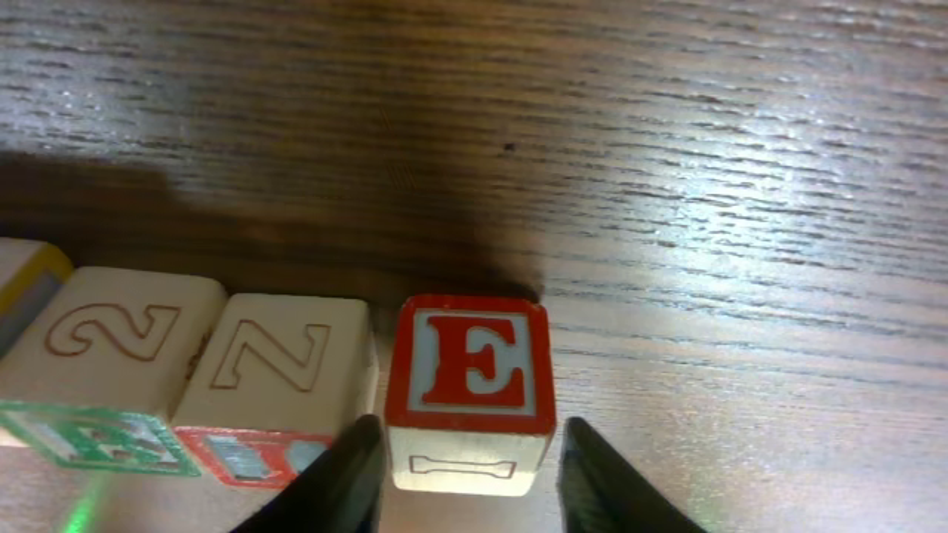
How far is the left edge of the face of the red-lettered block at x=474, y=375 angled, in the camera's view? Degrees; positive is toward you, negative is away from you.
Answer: 5
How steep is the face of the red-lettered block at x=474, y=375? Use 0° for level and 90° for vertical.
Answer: 83 deg.
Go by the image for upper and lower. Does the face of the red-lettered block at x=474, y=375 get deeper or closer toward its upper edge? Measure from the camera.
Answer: Deeper.
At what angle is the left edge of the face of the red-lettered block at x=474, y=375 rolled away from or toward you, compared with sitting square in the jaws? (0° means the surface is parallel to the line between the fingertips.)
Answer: 4 deg toward.
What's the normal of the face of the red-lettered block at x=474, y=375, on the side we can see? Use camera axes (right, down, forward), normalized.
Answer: (0.07, -0.60, -0.80)
